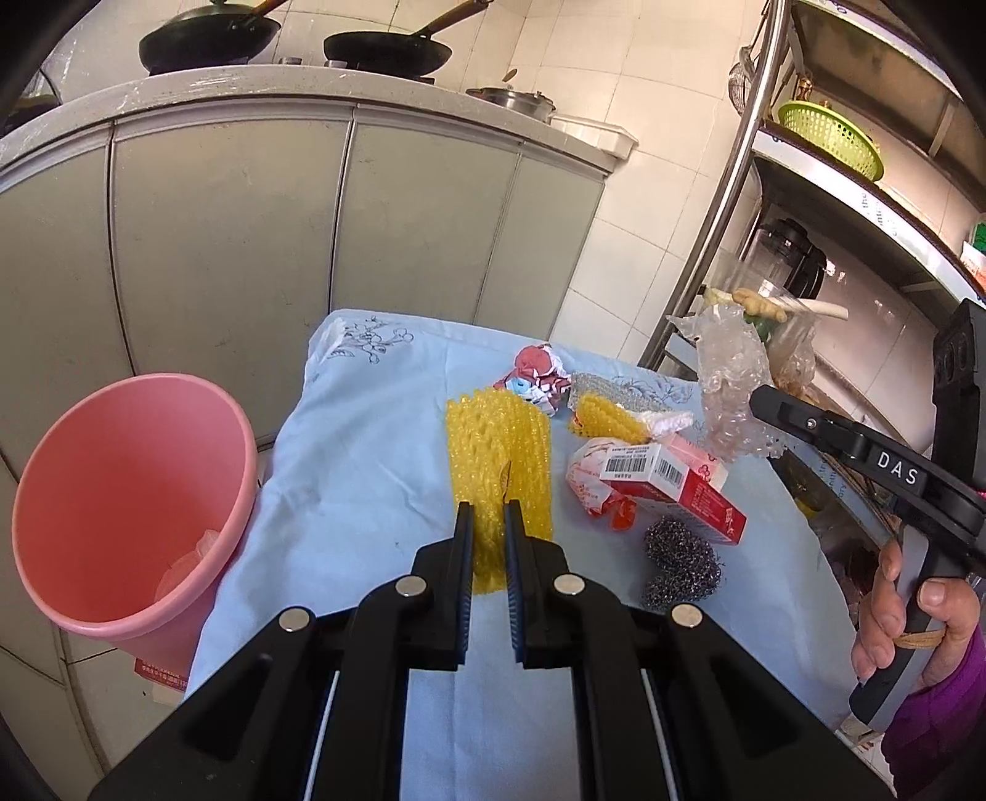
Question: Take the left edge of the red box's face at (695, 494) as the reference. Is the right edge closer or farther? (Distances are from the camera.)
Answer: farther

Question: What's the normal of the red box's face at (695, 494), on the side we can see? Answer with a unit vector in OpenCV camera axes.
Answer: [0.41, -0.05, -0.91]

